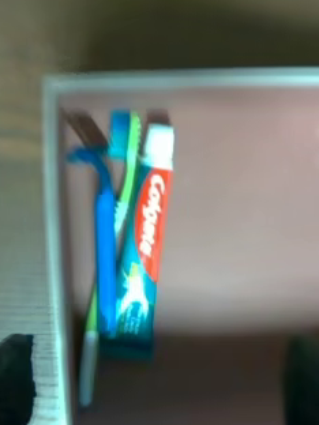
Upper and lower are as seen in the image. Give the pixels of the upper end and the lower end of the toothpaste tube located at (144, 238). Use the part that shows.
(159, 124) and (128, 357)

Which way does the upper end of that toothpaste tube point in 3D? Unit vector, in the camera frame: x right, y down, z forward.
x=0.14, y=-0.98, z=-0.11

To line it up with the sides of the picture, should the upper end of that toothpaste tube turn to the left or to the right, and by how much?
Turn it left by 8°

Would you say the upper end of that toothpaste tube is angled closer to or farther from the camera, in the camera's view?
Closer

